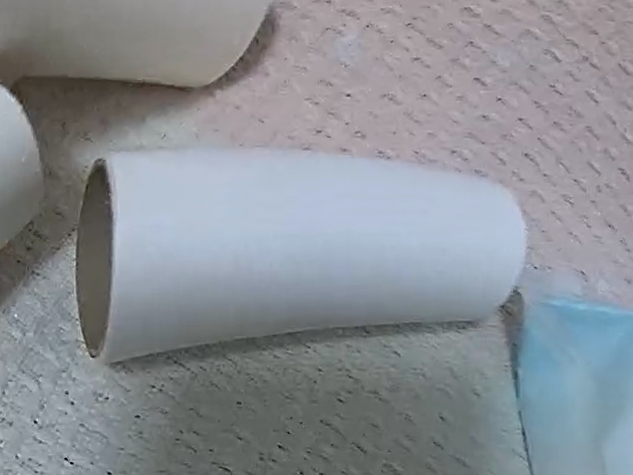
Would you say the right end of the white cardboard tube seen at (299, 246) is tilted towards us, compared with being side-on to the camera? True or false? false
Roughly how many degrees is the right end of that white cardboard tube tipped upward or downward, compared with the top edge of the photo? up by 1 degree
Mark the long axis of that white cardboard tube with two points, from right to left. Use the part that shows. (523, 261) and (76, 265)
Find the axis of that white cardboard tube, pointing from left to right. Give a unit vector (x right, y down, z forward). (0.87, 0.06, 0.49)
